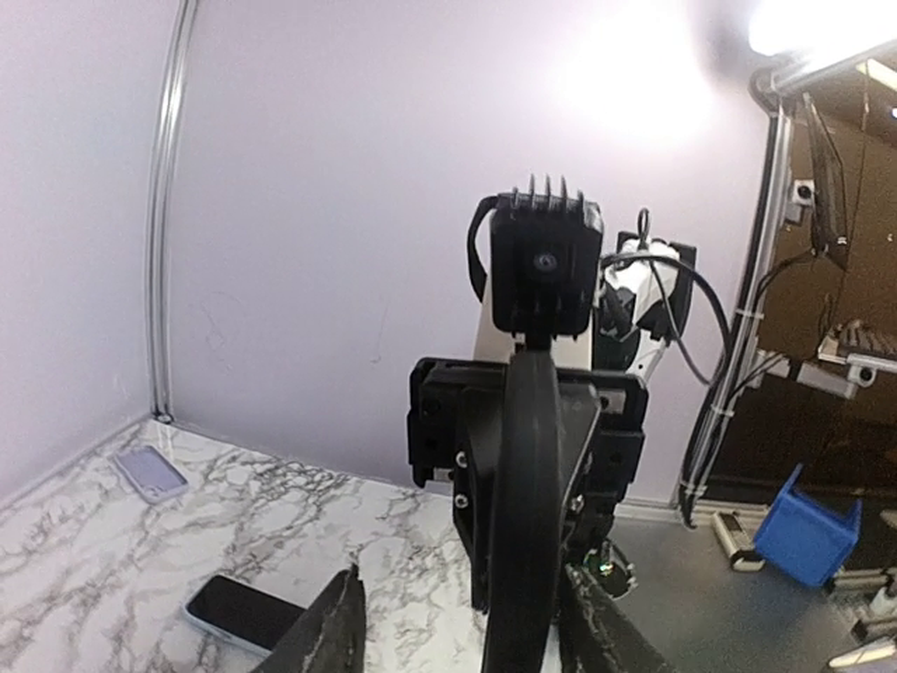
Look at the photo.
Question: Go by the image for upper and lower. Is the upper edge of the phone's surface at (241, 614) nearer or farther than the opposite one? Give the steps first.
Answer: Normal (right, down, forward): x=0.14, y=-0.95, z=-0.29
Result: Farther

